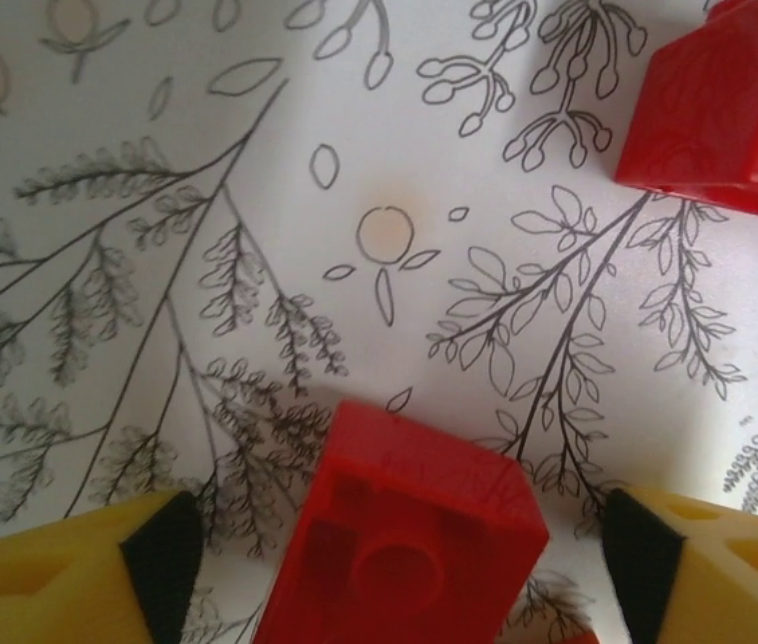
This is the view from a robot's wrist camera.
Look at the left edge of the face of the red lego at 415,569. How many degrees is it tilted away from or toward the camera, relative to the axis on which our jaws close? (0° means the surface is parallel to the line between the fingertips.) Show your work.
Normal (right, down, forward): (-0.10, 0.25, -0.96)
Line between the fingertips: (1.00, -0.02, -0.04)
Result: Away by 4 deg.
